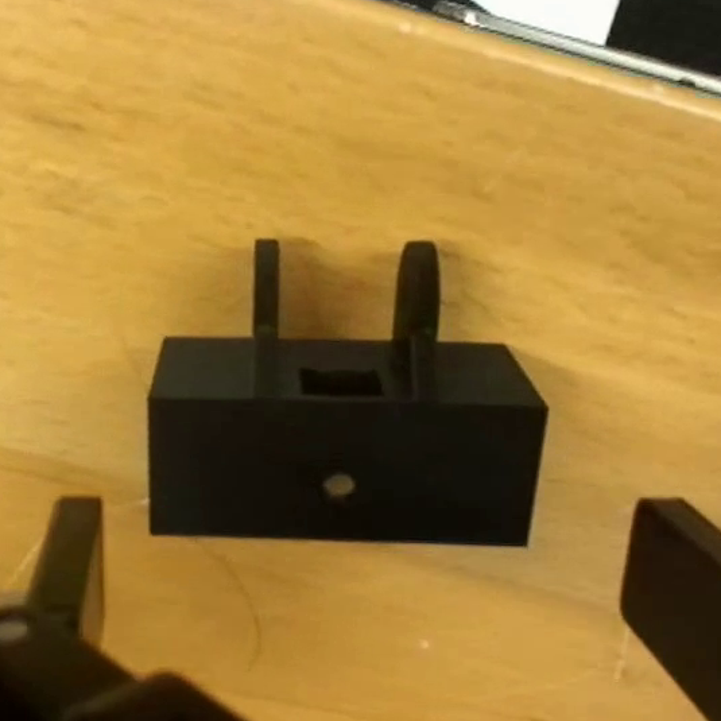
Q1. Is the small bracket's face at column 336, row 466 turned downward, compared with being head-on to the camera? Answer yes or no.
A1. Yes.

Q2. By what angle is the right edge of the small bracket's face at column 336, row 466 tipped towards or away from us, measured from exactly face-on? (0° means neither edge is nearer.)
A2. 6 deg away from us.

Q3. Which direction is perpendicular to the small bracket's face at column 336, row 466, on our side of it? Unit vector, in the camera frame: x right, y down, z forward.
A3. x=0.11, y=0.34, z=-0.94

